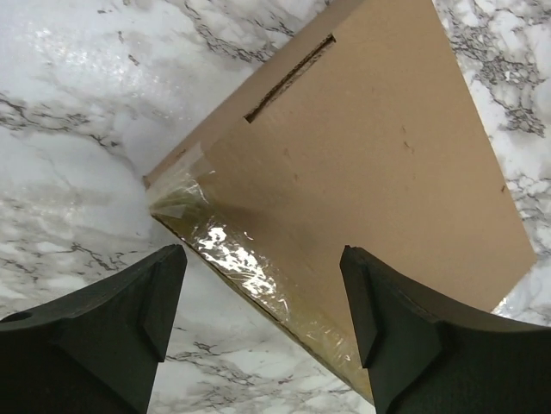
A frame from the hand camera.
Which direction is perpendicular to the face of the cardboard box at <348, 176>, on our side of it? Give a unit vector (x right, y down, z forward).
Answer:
[0.38, 0.25, -0.89]
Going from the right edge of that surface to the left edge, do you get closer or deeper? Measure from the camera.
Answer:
Closer.
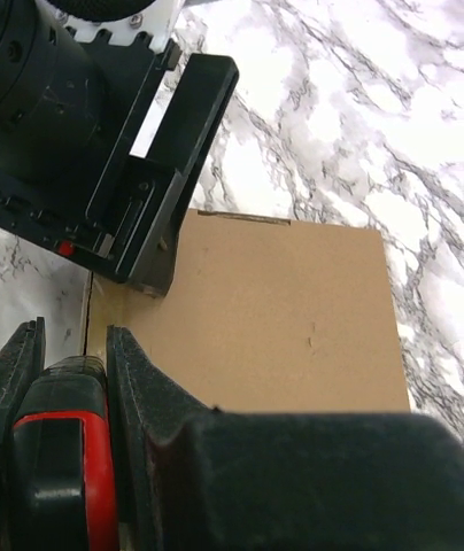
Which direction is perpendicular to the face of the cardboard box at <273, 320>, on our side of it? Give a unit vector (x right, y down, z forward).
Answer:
[0.34, -0.37, -0.87]
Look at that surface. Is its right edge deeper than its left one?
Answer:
Yes.
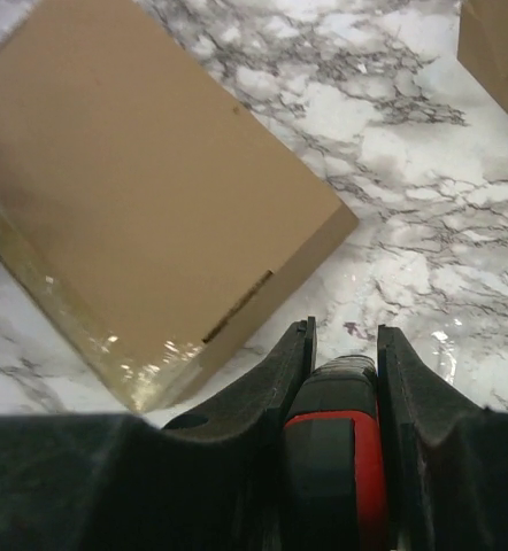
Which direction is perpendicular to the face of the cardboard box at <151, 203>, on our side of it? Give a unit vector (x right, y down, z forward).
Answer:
[-0.36, -0.11, -0.93]
